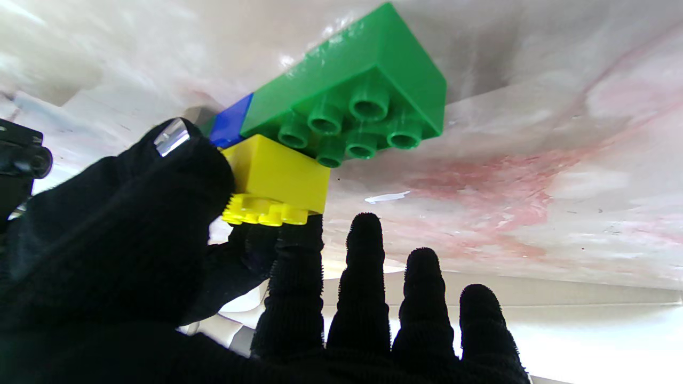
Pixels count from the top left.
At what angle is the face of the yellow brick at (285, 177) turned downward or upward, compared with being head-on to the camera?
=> 4 degrees up
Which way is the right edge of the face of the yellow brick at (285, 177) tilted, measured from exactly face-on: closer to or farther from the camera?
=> Farther
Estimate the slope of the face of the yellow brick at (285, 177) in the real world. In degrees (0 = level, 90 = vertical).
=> 84 degrees
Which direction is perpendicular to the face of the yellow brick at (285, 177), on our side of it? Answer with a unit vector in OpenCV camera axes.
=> [0.71, -0.01, -0.71]
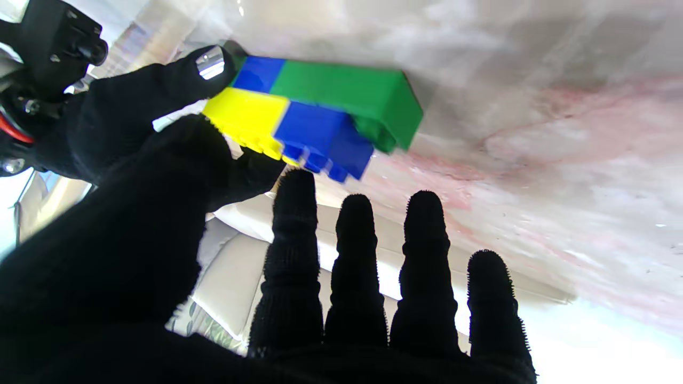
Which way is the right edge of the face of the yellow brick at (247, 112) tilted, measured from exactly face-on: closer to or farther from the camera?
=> Closer
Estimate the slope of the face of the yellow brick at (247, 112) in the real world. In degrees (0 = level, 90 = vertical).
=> 89 degrees
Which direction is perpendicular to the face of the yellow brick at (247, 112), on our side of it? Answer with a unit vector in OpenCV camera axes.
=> [-0.49, -0.34, -0.80]
